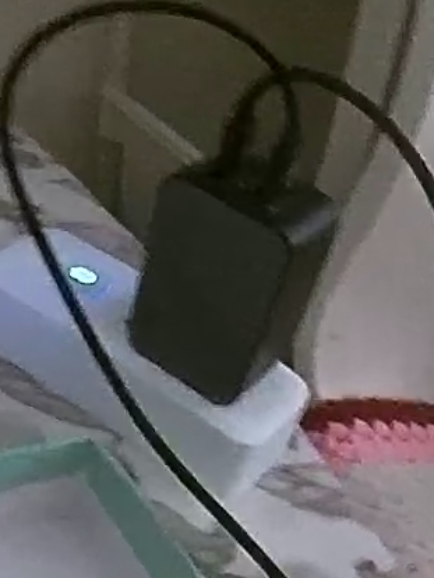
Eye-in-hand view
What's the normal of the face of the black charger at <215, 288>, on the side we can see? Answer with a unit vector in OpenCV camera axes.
x=-0.46, y=0.38, z=-0.80
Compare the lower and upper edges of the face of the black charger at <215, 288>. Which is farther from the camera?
lower
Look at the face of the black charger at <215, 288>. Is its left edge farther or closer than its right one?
farther
